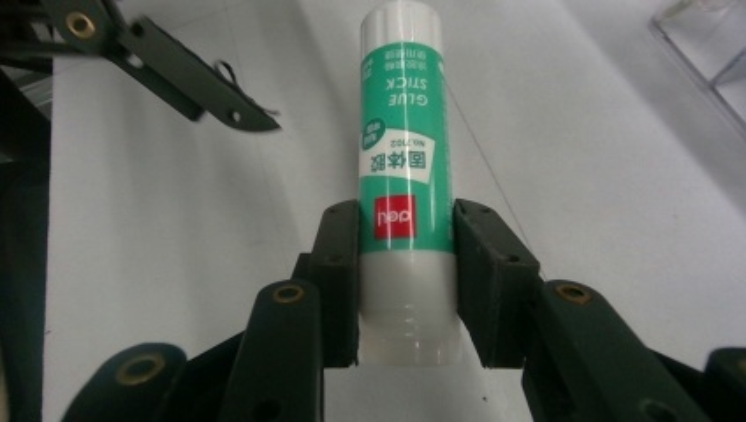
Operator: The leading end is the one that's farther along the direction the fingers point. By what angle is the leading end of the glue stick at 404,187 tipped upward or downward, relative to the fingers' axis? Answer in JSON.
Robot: {"direction": "up", "degrees": 62}
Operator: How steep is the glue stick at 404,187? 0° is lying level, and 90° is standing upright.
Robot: 10°
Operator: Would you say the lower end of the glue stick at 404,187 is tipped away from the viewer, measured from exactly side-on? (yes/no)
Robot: no
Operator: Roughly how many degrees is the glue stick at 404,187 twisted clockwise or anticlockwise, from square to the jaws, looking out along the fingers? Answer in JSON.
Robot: {"direction": "anticlockwise", "degrees": 1}
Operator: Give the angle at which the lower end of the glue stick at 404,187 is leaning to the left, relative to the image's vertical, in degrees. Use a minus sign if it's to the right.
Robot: -2
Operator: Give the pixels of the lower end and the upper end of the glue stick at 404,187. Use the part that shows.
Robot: 409,364 and 399,1
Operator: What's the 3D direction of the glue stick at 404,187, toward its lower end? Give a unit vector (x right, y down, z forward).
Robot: x=0.01, y=0.98, z=-0.17
